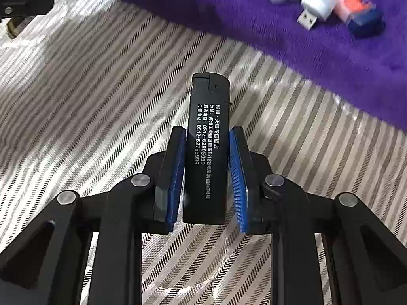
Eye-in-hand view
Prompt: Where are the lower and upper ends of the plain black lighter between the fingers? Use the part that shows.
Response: [205, 224] and [210, 73]

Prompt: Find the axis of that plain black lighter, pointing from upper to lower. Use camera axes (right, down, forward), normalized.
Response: (-0.04, 0.98, -0.19)

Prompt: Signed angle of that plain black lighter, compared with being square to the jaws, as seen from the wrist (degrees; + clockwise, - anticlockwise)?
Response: 3

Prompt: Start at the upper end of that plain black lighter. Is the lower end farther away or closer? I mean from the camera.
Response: Closer.

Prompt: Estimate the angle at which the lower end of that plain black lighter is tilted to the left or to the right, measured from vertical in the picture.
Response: 2 degrees to the left.

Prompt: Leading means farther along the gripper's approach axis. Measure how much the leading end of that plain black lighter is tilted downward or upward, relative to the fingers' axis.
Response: 46 degrees upward.

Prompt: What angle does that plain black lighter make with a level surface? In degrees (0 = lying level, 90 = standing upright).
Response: 1 degree.

